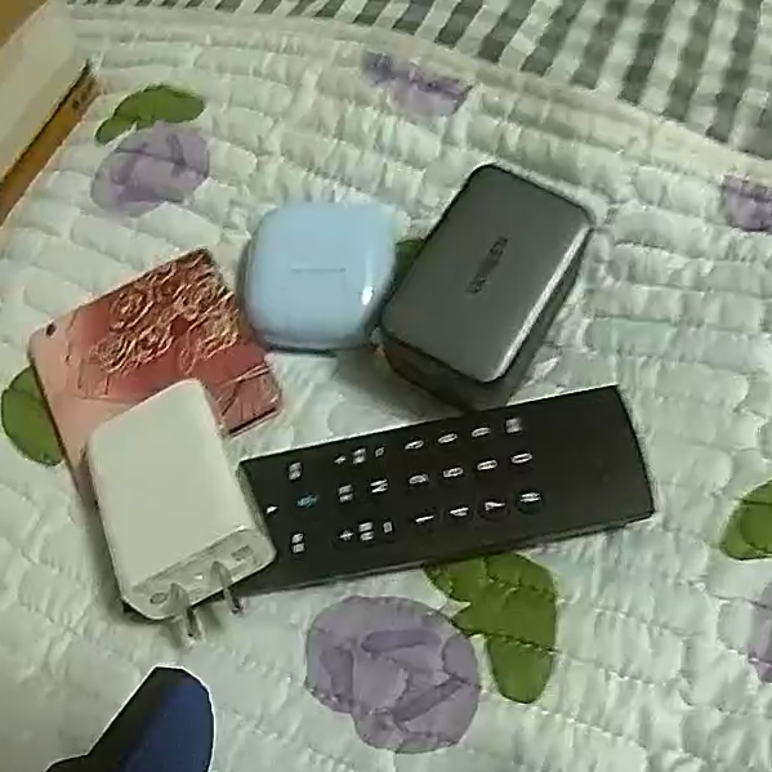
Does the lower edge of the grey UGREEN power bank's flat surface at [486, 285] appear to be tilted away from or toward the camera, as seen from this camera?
Toward

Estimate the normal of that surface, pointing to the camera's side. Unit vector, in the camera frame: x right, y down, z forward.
[-0.12, -0.30, -0.95]

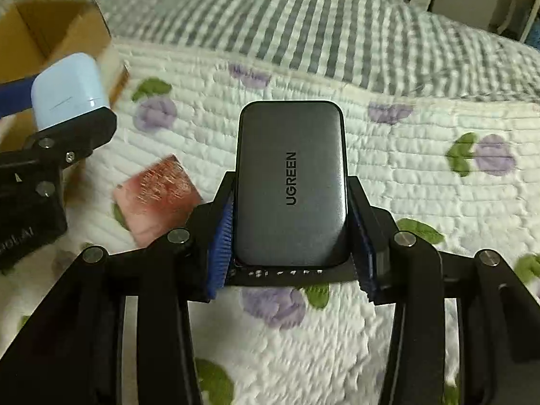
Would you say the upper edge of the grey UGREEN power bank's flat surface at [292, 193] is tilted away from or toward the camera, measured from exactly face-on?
Away

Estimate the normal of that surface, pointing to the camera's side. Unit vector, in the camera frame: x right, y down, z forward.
[-0.14, -0.25, -0.96]

